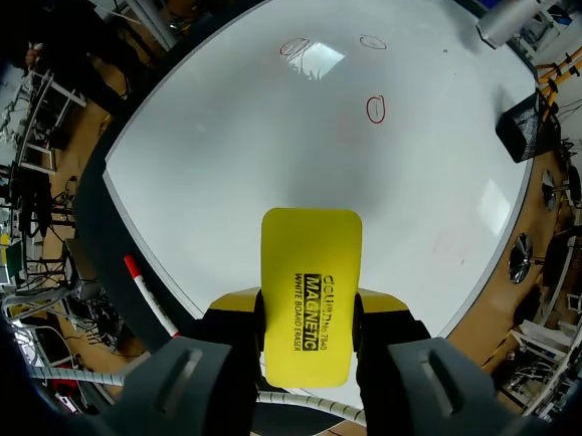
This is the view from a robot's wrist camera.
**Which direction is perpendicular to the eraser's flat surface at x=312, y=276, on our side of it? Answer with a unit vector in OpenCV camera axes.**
x=-0.04, y=-0.14, z=-0.99

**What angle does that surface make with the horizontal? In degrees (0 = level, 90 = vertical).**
8 degrees

